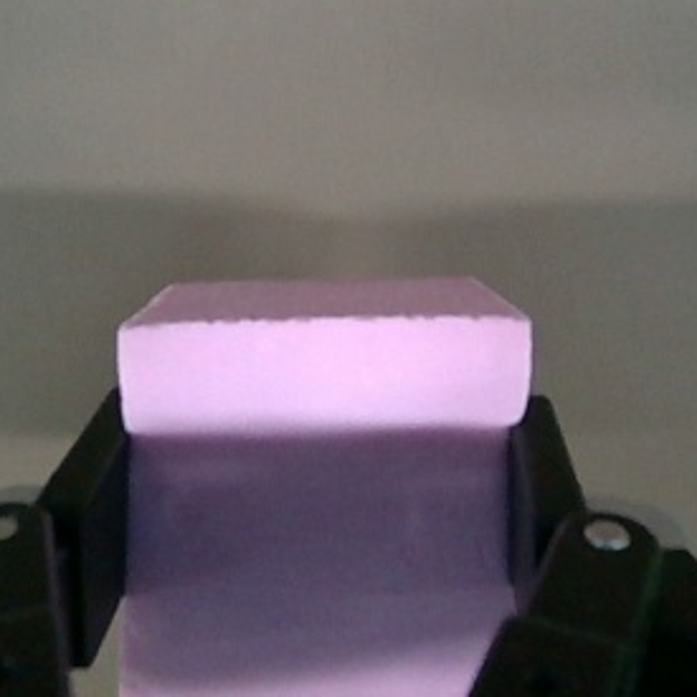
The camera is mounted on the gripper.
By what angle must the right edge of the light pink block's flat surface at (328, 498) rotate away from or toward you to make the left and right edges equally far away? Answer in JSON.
{"turn": "away", "degrees": 1}

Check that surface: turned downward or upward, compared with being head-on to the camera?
down

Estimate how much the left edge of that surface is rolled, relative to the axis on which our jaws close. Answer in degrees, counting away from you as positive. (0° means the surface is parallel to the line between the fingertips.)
-3

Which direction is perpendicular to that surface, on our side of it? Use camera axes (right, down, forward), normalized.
(0.00, 0.21, -0.98)

